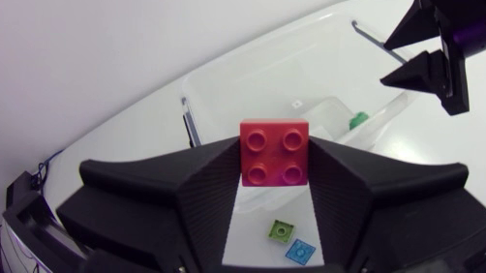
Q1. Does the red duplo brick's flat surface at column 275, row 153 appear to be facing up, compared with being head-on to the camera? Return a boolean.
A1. False

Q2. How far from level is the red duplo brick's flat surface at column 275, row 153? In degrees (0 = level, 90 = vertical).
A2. 40 deg

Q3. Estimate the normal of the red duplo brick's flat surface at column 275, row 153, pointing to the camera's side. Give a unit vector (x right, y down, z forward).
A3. x=-0.10, y=0.15, z=-0.98

